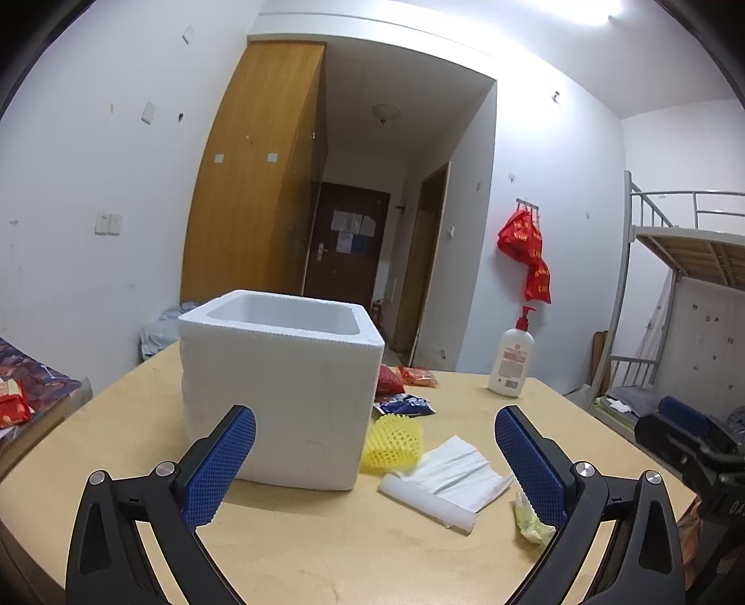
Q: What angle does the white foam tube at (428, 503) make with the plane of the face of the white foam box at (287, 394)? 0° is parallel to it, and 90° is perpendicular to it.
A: 44 deg
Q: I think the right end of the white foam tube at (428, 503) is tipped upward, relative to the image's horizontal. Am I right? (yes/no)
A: No
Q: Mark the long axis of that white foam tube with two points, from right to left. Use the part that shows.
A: (474, 524) and (382, 479)
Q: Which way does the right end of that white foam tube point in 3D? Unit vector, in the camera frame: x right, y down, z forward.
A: [0.80, 0.22, -0.56]
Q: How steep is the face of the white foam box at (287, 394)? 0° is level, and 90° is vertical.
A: 89 deg
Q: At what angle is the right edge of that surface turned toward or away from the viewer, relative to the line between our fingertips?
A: 8 deg away
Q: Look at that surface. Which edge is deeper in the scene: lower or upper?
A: Lower
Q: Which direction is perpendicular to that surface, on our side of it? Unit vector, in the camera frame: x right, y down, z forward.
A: [0.14, 0.17, -0.98]
